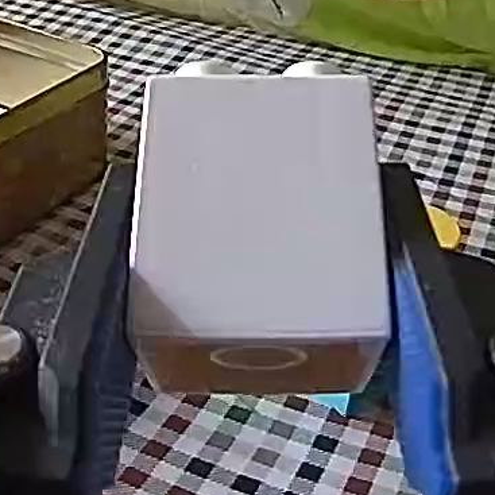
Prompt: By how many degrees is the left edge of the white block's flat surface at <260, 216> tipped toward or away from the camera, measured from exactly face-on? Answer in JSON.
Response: {"direction": "none", "degrees": 0}

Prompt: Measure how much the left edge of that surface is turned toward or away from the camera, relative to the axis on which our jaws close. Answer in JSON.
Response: {"direction": "away", "degrees": 1}

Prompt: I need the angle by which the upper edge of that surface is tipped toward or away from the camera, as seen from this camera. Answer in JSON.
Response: {"direction": "away", "degrees": 22}

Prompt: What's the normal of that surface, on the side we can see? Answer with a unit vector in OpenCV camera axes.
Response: x=-0.01, y=-0.34, z=-0.94

